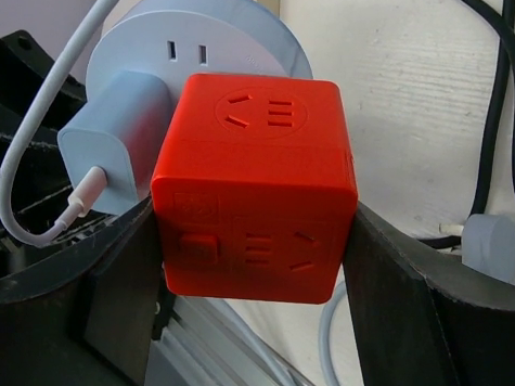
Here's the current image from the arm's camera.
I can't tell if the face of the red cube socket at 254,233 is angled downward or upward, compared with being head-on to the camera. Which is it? Down
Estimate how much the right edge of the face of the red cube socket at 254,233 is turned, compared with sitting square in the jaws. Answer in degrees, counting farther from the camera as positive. -4
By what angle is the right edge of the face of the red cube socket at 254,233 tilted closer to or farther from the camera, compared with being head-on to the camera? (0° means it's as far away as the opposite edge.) Closer by 6 deg
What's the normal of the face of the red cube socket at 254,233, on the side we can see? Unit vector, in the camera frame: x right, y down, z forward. [-0.07, 0.59, -0.80]
